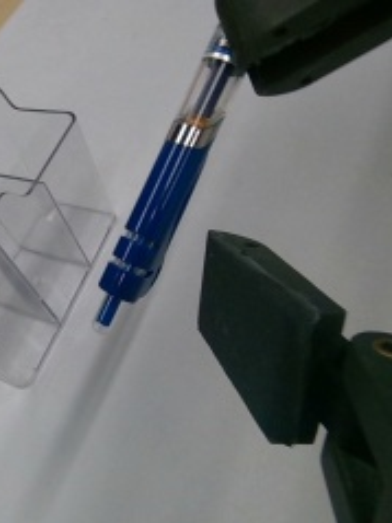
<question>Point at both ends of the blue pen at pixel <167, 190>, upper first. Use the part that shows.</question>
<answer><234, 34> and <107, 327></answer>
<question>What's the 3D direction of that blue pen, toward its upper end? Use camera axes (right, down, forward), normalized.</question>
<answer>x=0.40, y=-0.92, z=-0.04</answer>
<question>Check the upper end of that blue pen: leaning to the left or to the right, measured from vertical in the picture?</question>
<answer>to the right</answer>
